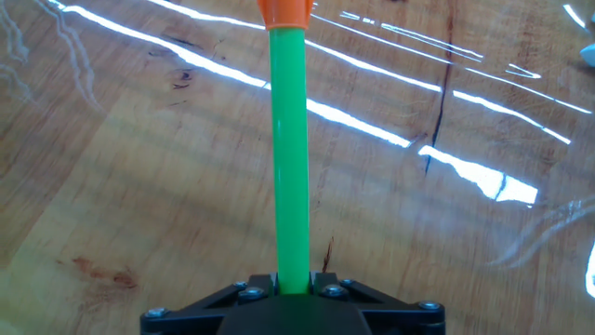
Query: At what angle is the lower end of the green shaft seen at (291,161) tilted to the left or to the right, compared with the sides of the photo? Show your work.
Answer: Ends: lower (295,293); upper (286,28)
Result: right by 2 degrees
